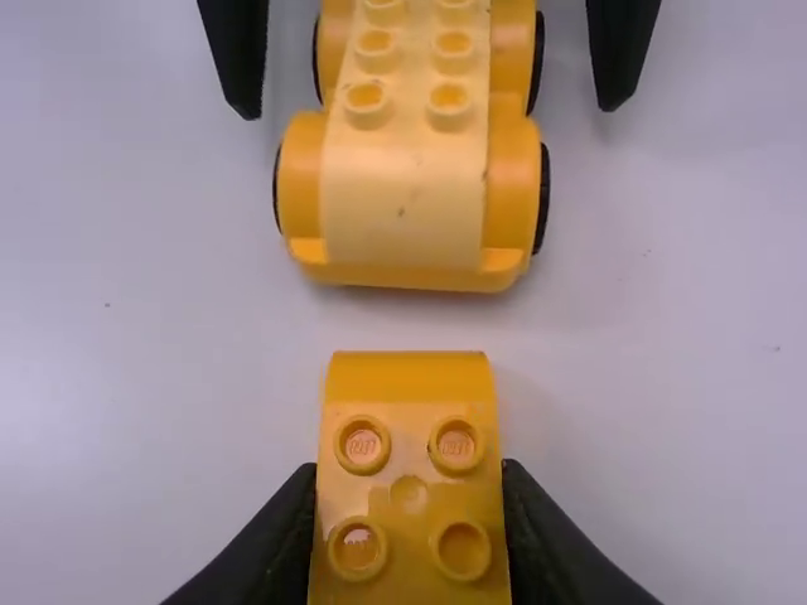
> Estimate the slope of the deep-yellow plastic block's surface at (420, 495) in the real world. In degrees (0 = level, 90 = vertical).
5 degrees
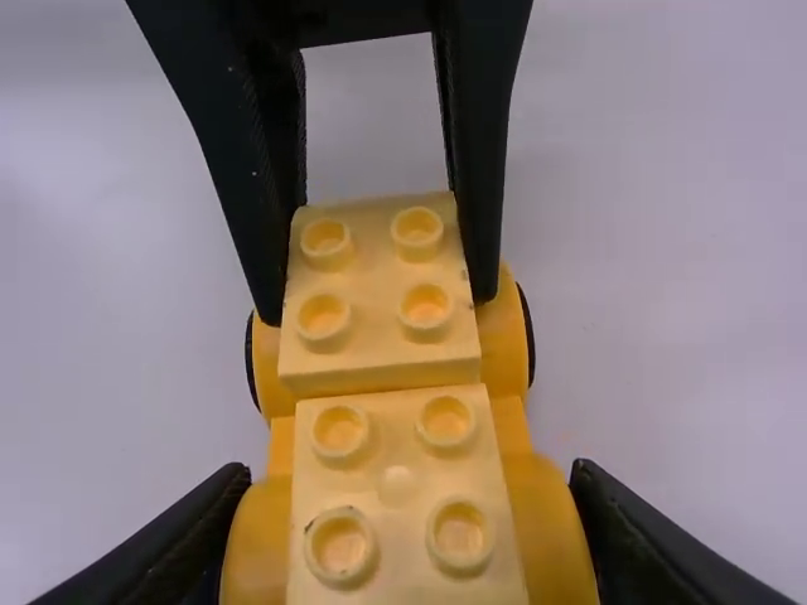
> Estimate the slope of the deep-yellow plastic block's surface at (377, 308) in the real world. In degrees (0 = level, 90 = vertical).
7 degrees
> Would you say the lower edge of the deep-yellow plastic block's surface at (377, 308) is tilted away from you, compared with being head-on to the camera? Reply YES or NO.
NO
